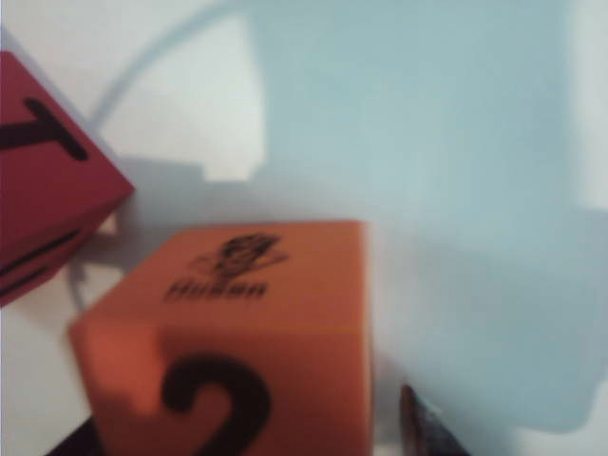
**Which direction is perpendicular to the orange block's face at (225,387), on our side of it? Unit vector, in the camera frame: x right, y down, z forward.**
[-0.15, 0.27, -0.95]

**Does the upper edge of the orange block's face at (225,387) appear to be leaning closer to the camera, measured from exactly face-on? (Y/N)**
Y

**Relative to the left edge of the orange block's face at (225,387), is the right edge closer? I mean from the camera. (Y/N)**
Y

